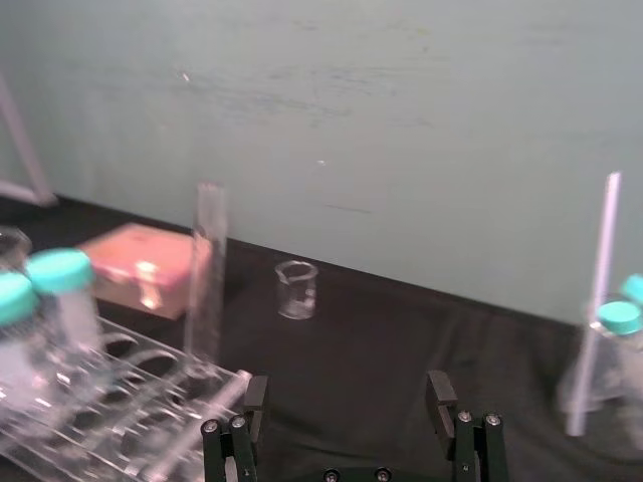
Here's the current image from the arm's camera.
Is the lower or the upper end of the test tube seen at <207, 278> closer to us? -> upper
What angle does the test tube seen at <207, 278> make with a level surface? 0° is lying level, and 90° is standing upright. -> 75°
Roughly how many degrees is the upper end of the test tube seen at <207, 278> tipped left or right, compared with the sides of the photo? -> 4° right
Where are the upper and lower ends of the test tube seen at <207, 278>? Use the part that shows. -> <214, 183> and <200, 377>
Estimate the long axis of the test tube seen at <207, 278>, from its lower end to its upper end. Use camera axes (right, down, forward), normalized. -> (0.13, -0.97, -0.19)
